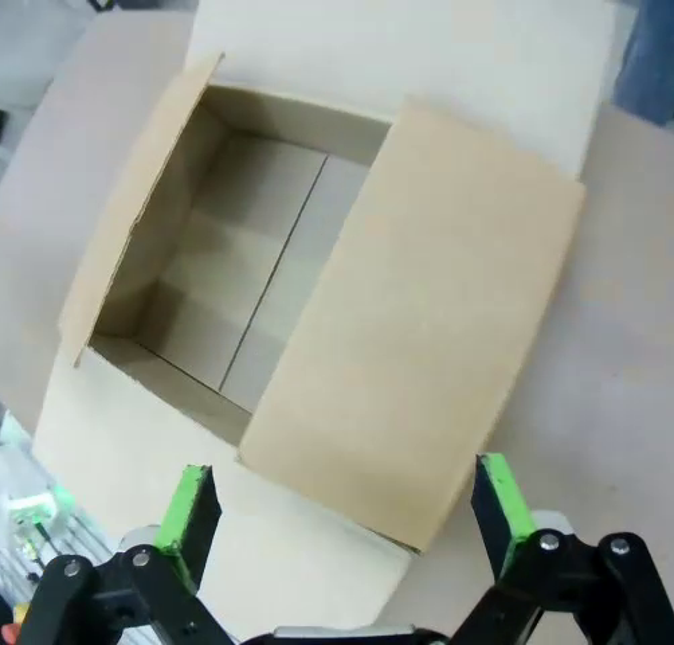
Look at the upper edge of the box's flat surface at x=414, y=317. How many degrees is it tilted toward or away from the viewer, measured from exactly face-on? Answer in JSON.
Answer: {"direction": "away", "degrees": 2}
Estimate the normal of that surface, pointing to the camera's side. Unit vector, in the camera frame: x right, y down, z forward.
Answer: [-0.06, -0.02, -1.00]
